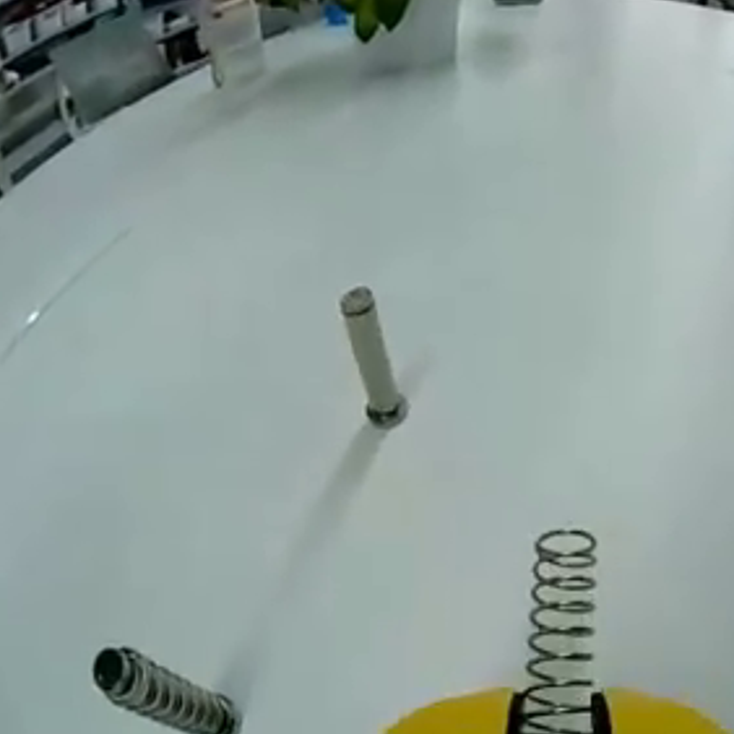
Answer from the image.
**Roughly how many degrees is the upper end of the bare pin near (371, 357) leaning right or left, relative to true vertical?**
0°.

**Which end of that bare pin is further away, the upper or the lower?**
Lower.

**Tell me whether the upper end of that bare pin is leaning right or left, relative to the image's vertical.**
Left.

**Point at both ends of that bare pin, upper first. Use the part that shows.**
(352, 288) and (392, 427)

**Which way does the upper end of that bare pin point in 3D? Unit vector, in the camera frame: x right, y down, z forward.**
x=-0.22, y=-0.69, z=-0.69

